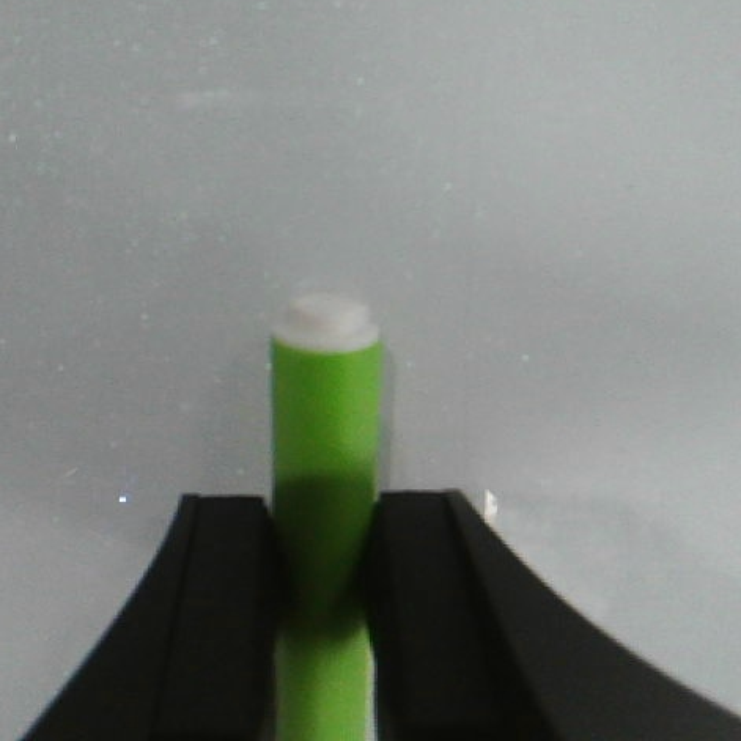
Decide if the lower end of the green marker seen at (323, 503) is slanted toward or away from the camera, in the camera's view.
away

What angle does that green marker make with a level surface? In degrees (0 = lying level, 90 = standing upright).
5 deg

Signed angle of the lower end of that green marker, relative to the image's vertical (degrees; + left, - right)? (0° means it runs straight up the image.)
0

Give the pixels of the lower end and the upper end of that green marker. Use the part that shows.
(325, 740) and (322, 295)

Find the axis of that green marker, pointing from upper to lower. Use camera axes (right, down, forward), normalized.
x=-0.01, y=0.93, z=0.37

